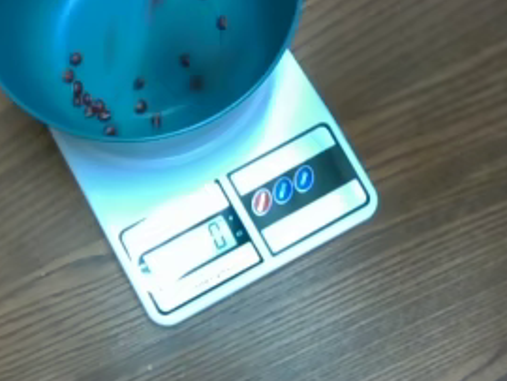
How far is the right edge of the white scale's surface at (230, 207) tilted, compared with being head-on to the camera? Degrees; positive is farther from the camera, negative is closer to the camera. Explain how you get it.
Normal (right, down, forward): [0.13, -0.17, -0.98]
Result: 5

